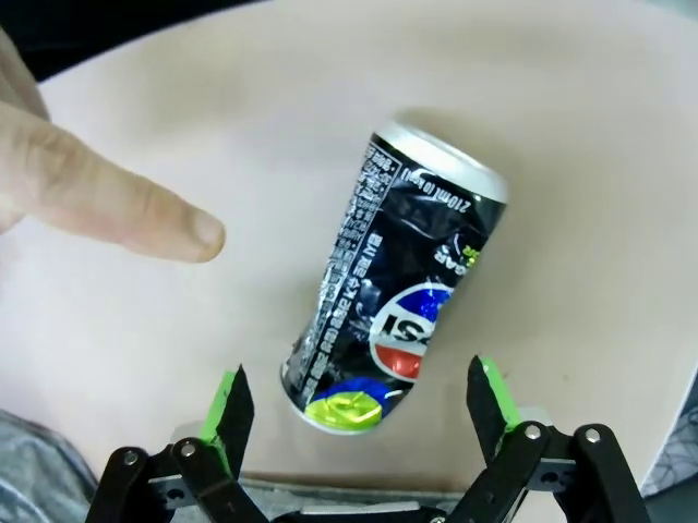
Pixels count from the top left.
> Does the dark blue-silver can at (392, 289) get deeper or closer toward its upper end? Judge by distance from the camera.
closer
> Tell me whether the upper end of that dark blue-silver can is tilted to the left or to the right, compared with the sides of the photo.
right
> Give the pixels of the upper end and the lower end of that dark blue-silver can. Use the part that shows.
(458, 147) and (321, 430)
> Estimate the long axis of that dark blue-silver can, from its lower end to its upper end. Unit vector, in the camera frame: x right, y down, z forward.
x=0.36, y=-0.86, z=-0.35
